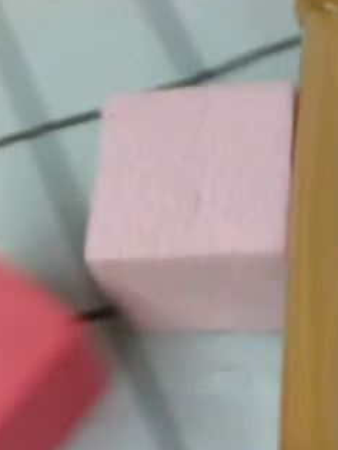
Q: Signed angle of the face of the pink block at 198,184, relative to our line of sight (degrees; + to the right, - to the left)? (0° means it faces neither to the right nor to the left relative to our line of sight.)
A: -2
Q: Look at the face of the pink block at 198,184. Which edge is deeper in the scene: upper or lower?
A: the upper edge
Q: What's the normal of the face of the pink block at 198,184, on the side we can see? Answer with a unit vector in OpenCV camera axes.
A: (-0.06, -0.48, -0.87)
